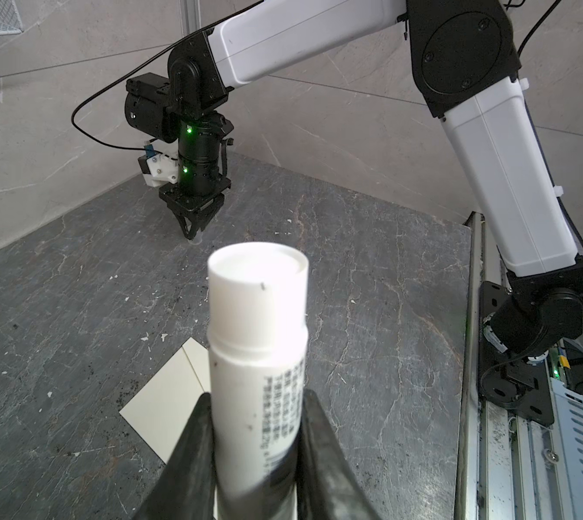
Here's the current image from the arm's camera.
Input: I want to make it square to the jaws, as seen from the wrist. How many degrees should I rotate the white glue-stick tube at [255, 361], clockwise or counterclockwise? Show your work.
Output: Ends: upper [255, 242]; lower [255, 519]
Axis, lower to upper (right, down, forward): (0.04, -0.94, -0.34)
Fingers: (-0.11, -0.49, 0.87)
Result: 0°.
